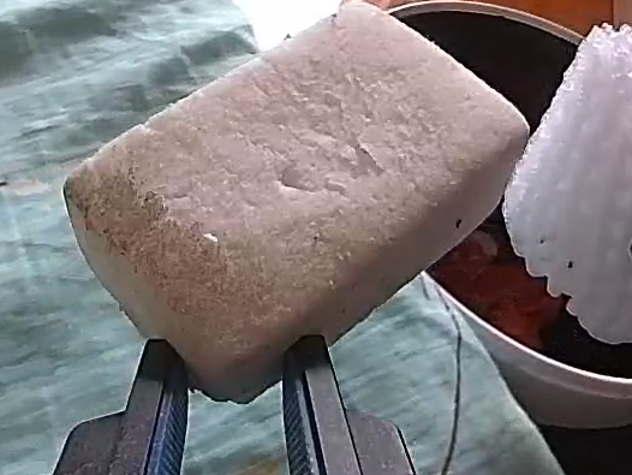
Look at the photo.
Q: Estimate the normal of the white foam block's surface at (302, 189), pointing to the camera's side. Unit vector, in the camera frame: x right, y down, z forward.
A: (0.08, -0.53, -0.84)
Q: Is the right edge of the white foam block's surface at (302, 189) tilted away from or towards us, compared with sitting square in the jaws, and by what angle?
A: 2° towards us
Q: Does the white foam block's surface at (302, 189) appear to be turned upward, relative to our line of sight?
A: Yes
